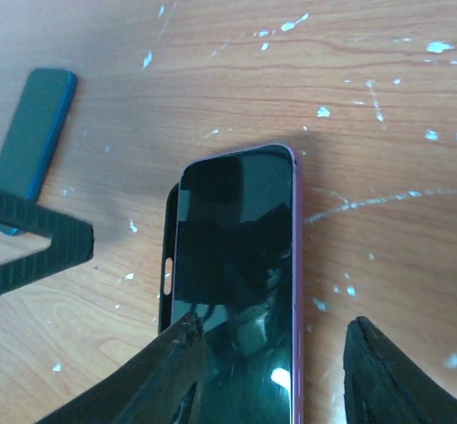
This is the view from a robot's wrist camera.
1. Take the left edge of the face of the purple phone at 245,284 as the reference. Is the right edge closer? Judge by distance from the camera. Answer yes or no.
Yes
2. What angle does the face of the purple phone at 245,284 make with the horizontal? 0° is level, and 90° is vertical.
2 degrees
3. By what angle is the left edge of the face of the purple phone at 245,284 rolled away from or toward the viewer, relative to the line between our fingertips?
Away from the viewer by 28 degrees
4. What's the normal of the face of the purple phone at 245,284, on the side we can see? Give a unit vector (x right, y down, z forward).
x=-0.60, y=-0.14, z=-0.79
